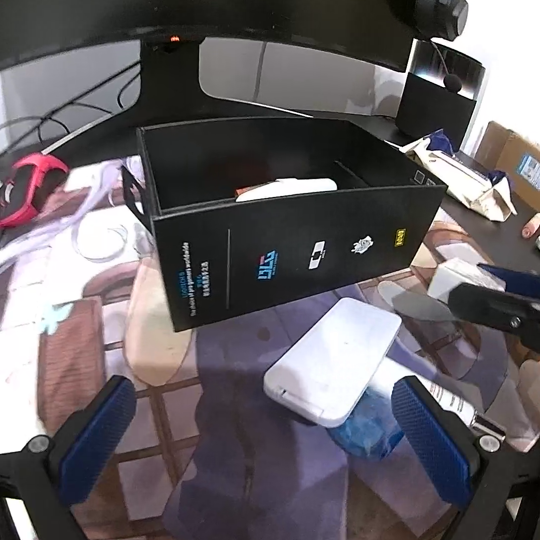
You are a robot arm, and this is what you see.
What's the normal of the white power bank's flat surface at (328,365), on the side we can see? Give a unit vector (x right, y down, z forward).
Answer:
x=-0.03, y=-0.88, z=-0.47
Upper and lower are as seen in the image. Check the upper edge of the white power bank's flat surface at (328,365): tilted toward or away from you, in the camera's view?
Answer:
Away.
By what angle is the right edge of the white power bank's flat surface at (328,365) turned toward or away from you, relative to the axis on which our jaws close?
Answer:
3 deg toward.
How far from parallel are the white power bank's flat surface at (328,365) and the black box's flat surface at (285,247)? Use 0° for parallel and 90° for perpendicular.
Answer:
72 deg.
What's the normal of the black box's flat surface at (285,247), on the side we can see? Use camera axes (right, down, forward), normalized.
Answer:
x=0.40, y=0.66, z=-0.63
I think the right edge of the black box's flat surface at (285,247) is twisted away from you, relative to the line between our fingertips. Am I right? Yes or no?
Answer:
Yes.
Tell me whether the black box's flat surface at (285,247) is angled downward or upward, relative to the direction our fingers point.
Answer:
Down.
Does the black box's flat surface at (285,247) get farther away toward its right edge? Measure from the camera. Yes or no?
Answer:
Yes.
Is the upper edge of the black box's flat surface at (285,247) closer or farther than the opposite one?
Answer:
Closer.
